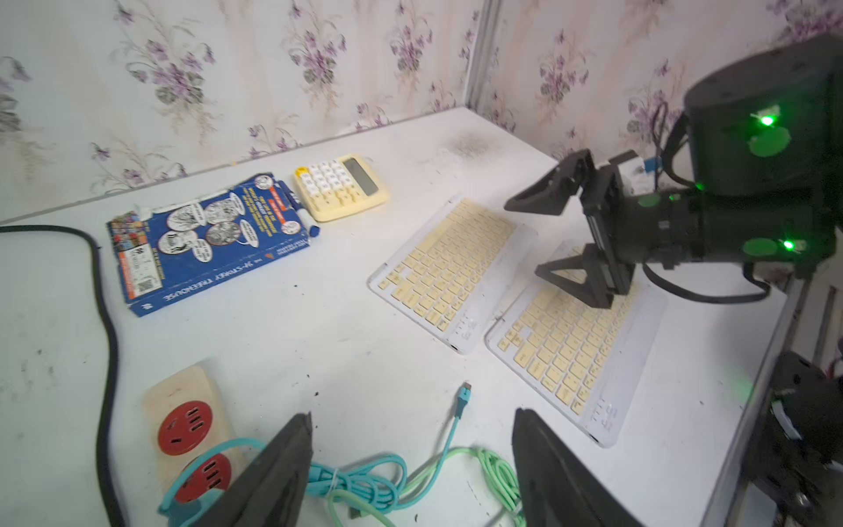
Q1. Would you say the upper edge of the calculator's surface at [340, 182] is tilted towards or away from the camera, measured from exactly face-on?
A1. away from the camera

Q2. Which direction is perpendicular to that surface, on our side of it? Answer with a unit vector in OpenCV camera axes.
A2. x=0.12, y=-0.66, z=-0.74

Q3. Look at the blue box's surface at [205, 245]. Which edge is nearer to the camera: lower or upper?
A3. the lower edge

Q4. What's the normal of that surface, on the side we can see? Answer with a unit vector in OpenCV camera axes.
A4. x=0.16, y=-0.60, z=-0.78

